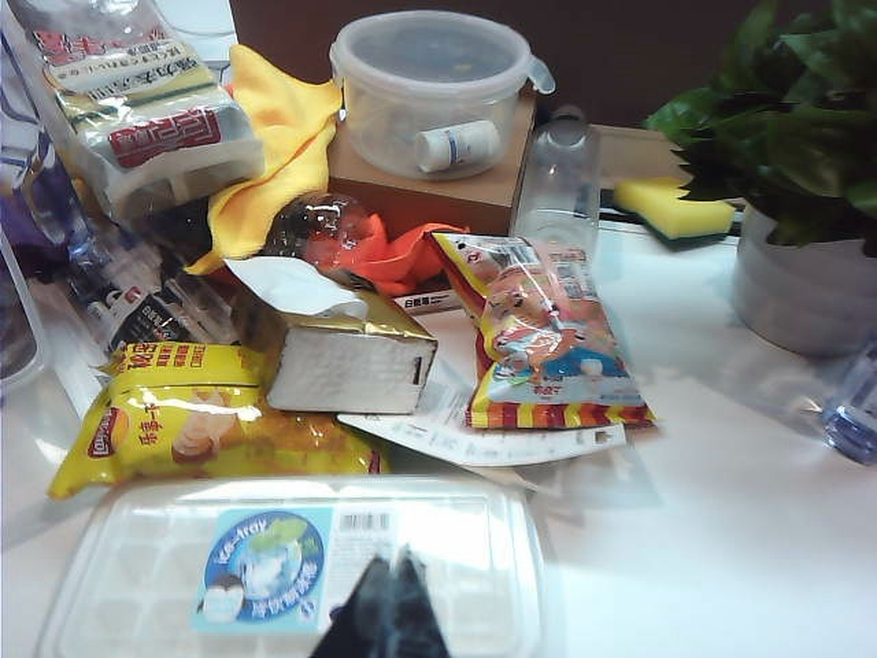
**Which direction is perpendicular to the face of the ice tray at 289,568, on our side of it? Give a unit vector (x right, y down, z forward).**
x=0.01, y=-0.71, z=-0.70

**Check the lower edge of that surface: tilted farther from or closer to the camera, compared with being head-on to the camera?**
closer

